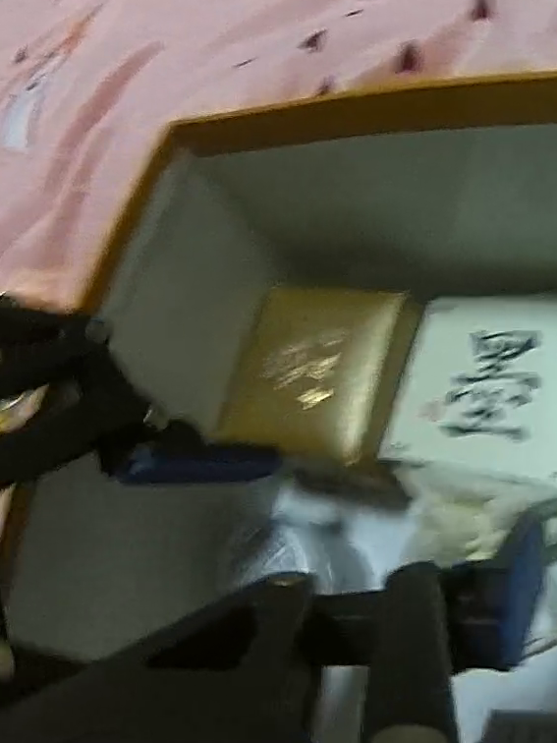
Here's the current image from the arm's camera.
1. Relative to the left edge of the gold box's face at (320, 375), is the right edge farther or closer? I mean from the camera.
Closer.
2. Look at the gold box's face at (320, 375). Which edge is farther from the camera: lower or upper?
The upper edge.
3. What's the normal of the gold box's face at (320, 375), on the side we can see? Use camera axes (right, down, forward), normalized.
[-0.55, -0.36, -0.75]
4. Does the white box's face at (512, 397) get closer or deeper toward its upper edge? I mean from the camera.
Deeper.
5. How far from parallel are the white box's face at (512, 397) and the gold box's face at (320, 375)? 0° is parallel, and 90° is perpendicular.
4 deg.
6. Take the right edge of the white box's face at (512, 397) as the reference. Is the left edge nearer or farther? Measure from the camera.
Farther.
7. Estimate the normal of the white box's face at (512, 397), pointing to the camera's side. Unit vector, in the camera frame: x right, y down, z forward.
[-0.58, -0.40, -0.71]
